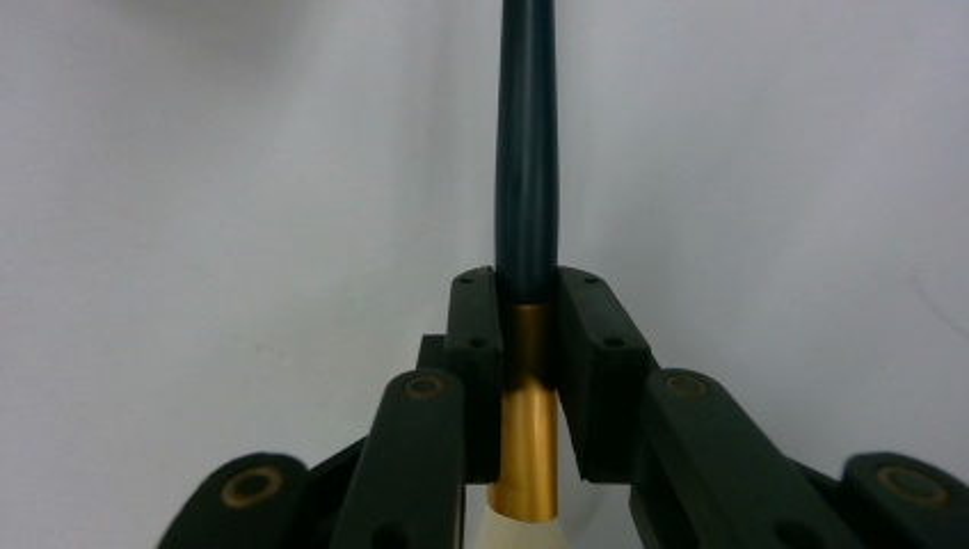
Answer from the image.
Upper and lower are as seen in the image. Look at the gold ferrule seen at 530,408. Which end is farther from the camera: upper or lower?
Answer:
Lower
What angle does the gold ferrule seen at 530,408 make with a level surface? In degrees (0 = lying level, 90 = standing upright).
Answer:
2°
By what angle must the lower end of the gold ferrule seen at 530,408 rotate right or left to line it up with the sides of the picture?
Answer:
Turn it left by 1°
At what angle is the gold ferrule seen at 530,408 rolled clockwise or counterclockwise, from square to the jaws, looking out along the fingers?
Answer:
Counterclockwise by 1°
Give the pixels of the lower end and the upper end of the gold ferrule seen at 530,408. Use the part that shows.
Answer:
532,522 and 529,305
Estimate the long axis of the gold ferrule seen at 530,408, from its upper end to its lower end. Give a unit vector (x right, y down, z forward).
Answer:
x=0.02, y=0.99, z=0.10
